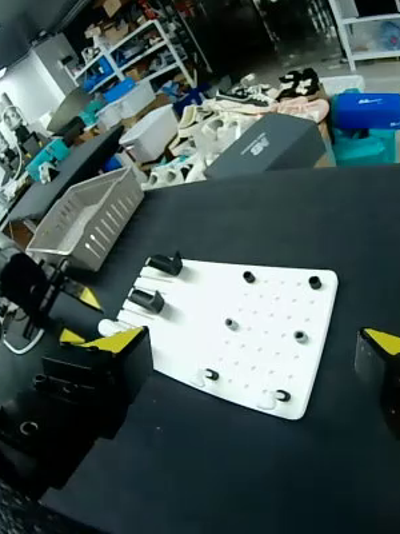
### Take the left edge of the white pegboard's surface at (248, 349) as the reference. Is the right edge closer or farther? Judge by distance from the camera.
Closer

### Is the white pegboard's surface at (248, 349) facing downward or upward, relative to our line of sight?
Upward

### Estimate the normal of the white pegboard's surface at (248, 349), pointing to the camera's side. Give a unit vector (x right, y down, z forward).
(-0.52, -0.54, -0.67)

